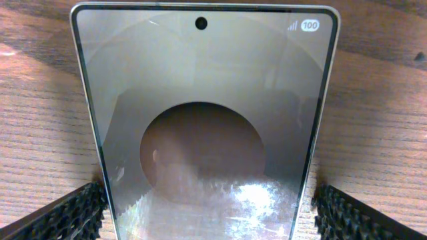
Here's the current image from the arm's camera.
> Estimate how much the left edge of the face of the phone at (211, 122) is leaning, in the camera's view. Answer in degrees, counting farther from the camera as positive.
2
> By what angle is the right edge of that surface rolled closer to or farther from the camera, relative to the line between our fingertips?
0°
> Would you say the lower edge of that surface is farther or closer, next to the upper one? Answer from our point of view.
farther
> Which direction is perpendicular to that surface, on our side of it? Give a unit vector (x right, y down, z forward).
[-0.02, 0.36, -0.93]
